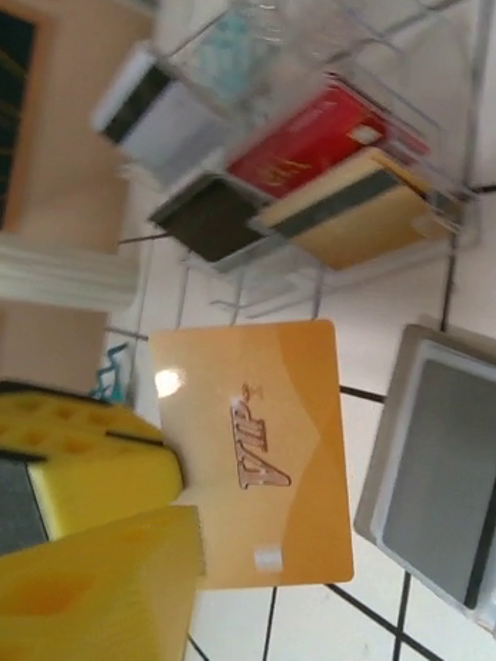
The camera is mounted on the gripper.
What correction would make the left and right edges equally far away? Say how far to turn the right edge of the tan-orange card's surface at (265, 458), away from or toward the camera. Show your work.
Normal (right, down, forward): [-0.23, 0.15, -0.96]
Result: Turn it away from the camera by 12°
